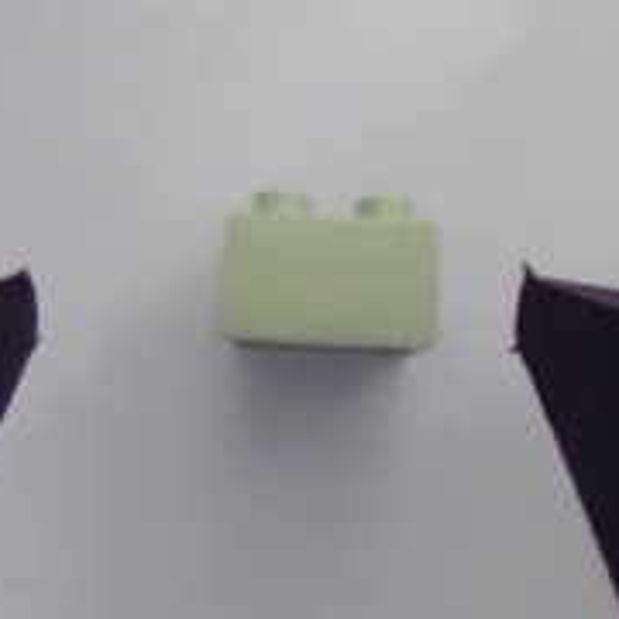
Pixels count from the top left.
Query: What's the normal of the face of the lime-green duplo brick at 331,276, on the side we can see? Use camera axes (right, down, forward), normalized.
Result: (0.01, -0.10, -0.99)
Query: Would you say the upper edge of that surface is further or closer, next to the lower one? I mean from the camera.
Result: further
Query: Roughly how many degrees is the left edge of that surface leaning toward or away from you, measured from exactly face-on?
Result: 2 degrees toward me
